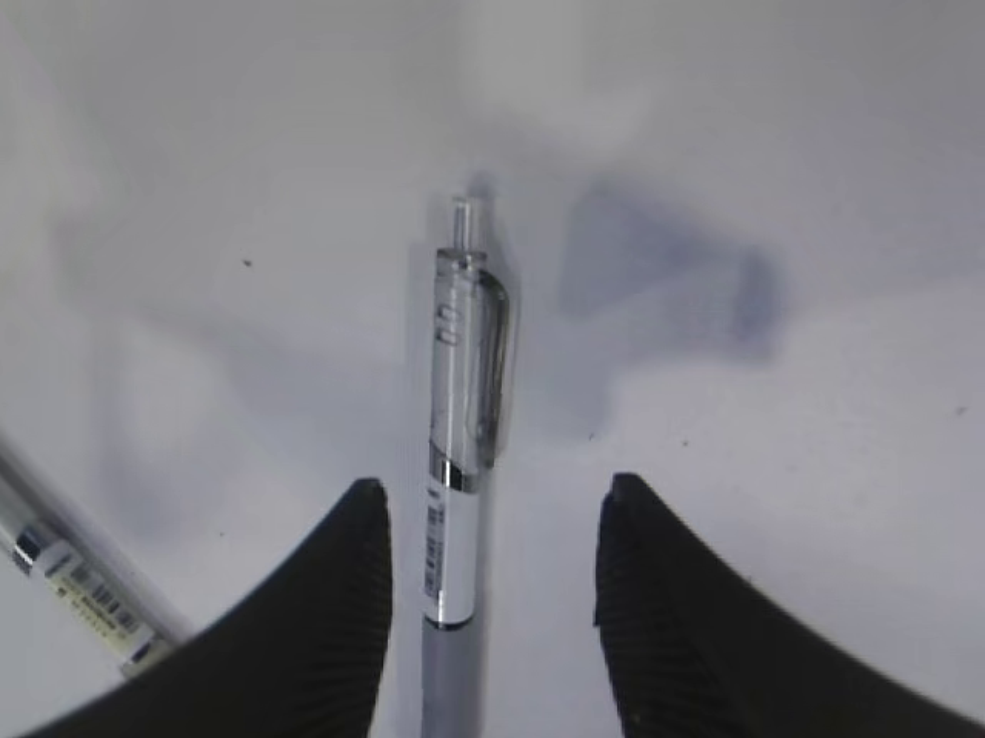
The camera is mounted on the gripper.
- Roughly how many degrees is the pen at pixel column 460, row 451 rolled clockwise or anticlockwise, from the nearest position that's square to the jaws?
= Clockwise by 4 degrees.
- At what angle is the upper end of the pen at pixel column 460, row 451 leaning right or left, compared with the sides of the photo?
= Right by 3 degrees.
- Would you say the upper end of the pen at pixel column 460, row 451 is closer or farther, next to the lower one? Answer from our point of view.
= Closer.
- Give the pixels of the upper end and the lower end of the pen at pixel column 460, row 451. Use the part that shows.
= column 475, row 197 and column 443, row 737
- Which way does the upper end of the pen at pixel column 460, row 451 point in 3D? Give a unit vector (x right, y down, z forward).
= [0.06, -0.97, -0.22]
